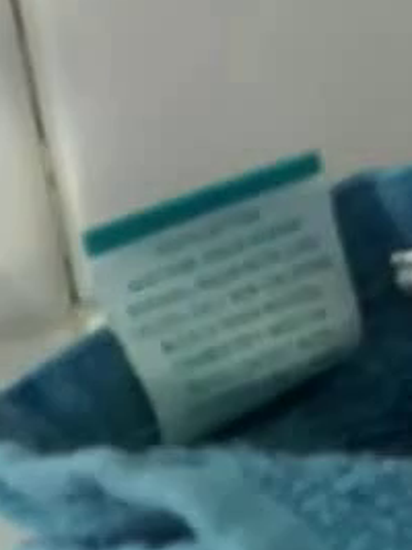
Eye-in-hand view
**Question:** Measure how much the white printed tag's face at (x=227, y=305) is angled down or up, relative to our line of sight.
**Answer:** 3° up

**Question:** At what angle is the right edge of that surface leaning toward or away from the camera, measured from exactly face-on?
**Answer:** 8° away from the camera

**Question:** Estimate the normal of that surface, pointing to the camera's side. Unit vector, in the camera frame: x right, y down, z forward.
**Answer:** [0.12, -0.07, -0.99]

